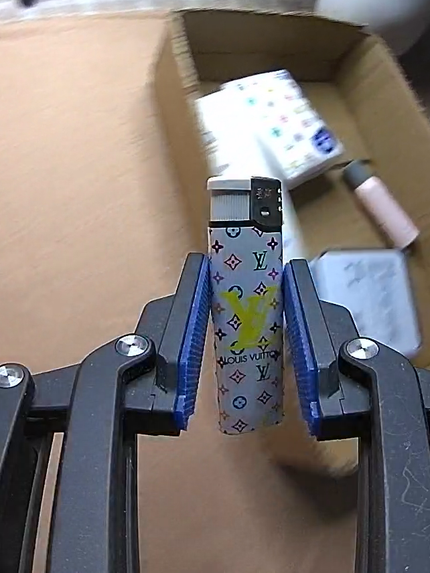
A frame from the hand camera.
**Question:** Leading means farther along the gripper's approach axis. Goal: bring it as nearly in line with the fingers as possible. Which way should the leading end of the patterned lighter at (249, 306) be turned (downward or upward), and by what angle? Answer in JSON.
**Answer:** {"turn": "down", "degrees": 69}

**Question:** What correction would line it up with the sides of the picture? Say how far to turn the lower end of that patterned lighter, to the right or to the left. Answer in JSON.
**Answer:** {"turn": "left", "degrees": 2}

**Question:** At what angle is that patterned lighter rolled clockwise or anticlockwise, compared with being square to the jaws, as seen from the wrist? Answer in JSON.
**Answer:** {"direction": "anticlockwise", "degrees": 3}

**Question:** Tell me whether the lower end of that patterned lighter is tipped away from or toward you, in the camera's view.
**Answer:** Away.

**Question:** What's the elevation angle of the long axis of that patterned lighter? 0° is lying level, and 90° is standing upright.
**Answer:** 24 degrees.

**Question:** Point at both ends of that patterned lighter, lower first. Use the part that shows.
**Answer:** (254, 435) and (244, 176)

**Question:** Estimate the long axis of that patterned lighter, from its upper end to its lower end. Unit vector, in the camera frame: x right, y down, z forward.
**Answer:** [0.04, 0.98, 0.21]

